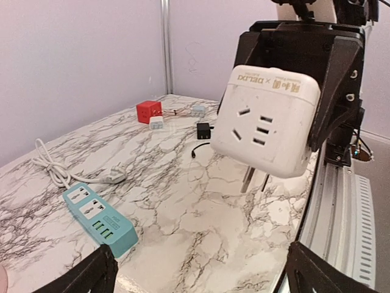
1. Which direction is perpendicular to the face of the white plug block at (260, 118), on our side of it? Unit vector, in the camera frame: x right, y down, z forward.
(-0.65, -0.07, -0.76)
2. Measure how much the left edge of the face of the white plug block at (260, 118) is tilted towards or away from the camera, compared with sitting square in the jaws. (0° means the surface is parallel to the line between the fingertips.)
39° away
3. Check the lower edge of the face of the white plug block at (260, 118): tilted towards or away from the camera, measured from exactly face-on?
Towards
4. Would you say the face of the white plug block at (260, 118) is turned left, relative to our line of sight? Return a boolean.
True
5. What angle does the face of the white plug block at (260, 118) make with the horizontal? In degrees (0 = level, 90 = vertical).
63°
